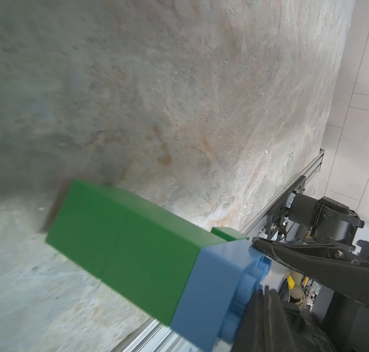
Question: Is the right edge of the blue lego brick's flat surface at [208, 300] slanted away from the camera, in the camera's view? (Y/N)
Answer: N

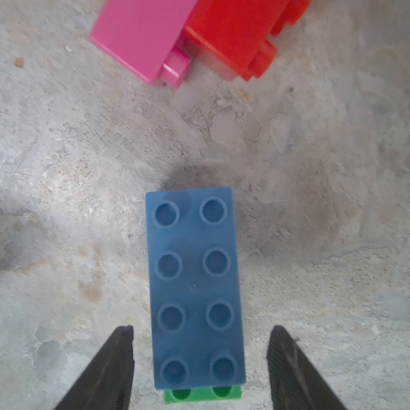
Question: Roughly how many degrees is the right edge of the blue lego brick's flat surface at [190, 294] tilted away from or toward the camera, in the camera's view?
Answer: 6 degrees toward

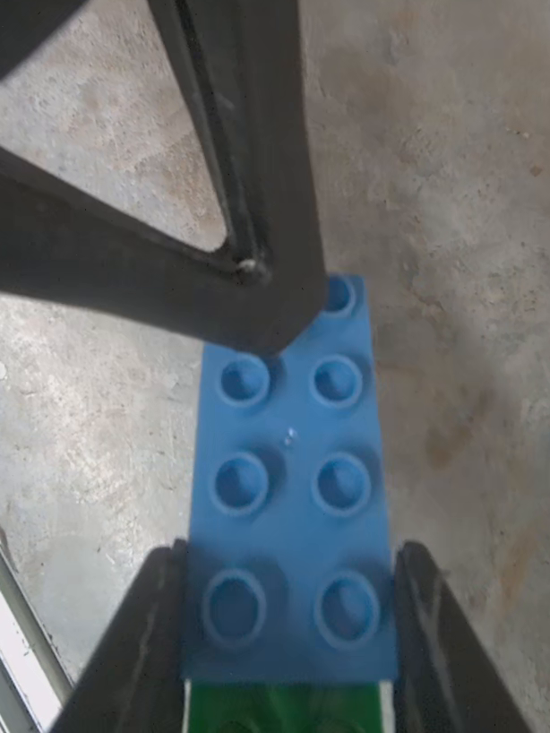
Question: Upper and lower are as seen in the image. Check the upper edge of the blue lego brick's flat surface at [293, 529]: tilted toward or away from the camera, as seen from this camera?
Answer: Away

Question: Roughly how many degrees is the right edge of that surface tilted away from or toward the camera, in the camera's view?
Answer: 1 degree away

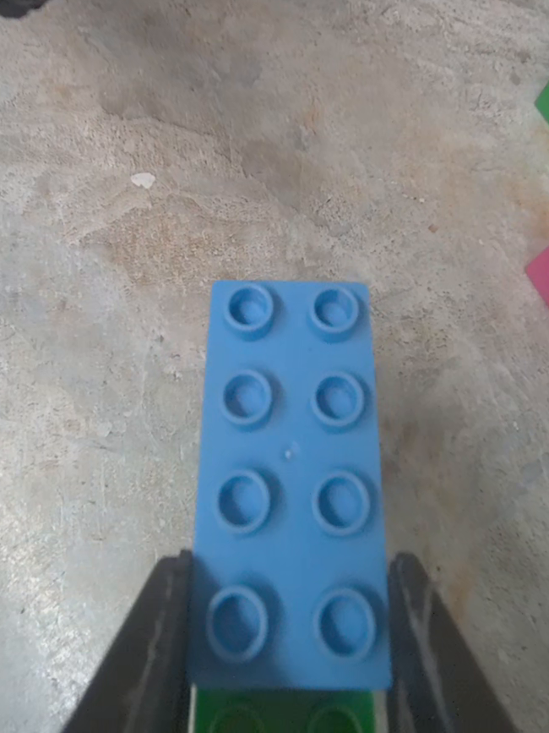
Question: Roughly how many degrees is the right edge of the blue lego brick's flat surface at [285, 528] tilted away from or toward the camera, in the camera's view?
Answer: 2 degrees toward

